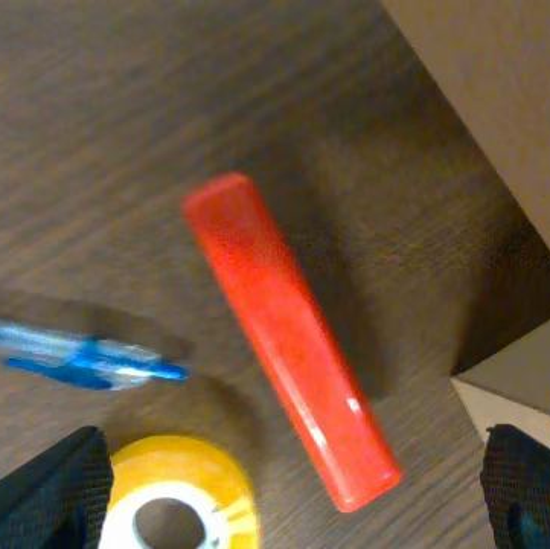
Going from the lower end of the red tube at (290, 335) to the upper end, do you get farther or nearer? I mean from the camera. nearer
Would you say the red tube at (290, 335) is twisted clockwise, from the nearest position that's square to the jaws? nope
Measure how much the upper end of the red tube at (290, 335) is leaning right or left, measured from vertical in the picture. 27° left
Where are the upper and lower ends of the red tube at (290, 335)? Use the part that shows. (211, 181) and (375, 498)
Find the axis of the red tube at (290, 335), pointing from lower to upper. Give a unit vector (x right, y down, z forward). [-0.45, -0.88, -0.12]
